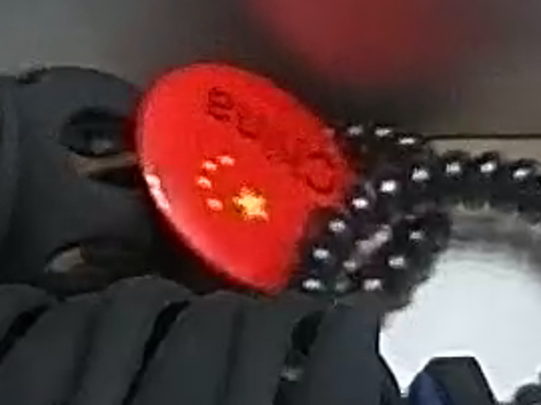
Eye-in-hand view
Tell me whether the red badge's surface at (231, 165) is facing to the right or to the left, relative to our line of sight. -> right
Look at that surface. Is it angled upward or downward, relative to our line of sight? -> up
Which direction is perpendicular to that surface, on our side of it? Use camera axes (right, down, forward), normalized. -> (0.65, -0.50, -0.58)
